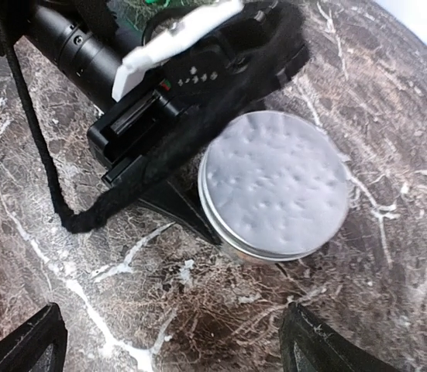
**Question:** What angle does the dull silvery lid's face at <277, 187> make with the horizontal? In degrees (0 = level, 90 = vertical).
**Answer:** 1 deg

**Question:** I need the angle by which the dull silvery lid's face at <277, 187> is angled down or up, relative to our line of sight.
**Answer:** 23 deg up

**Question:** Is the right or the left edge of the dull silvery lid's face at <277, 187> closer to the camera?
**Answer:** the left edge

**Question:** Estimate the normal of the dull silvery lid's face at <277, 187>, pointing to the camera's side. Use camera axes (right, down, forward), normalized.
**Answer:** x=0.08, y=-0.38, z=-0.92

